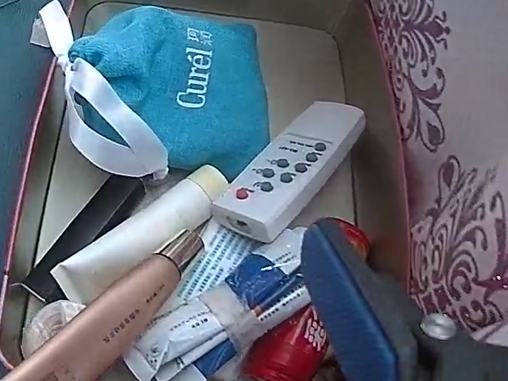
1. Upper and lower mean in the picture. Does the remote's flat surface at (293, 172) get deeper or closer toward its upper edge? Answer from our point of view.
deeper
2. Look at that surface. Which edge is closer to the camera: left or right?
the right edge
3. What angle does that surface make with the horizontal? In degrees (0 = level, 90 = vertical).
33°
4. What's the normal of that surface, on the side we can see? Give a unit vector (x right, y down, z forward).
(-0.16, -0.73, -0.66)
